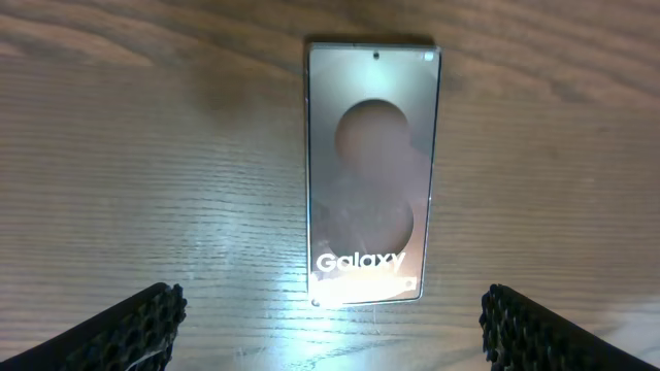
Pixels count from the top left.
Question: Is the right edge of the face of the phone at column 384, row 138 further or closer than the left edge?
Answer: further

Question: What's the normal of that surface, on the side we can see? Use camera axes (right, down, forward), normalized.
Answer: [0.14, 0.25, -0.96]

